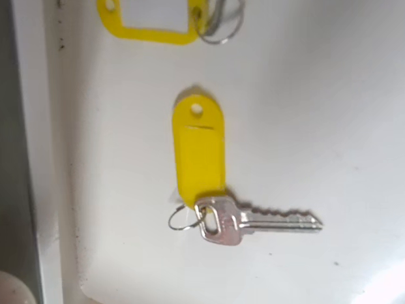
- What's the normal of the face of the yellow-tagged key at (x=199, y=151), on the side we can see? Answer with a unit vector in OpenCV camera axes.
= [-0.36, 0.34, -0.87]
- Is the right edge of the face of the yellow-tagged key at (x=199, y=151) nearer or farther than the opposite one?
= Nearer.
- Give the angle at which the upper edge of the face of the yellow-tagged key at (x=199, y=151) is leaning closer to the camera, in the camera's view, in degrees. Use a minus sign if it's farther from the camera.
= 21
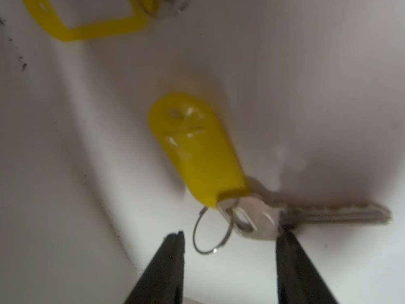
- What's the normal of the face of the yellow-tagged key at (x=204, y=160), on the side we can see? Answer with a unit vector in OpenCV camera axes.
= [-0.30, 0.67, -0.68]
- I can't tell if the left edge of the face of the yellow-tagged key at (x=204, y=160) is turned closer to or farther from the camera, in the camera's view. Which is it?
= Farther.
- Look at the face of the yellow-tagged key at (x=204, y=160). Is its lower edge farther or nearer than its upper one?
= Farther.
